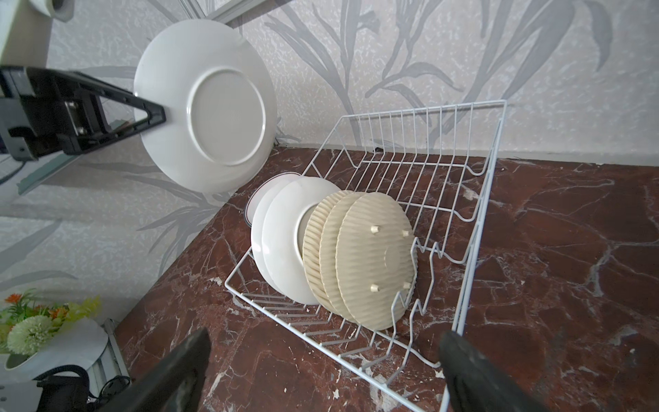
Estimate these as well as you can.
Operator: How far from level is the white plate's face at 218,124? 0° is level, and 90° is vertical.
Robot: 88°.
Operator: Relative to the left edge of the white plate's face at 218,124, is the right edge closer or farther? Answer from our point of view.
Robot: Farther.
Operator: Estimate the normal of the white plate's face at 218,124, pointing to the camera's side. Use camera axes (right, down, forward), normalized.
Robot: x=0.70, y=0.33, z=-0.63
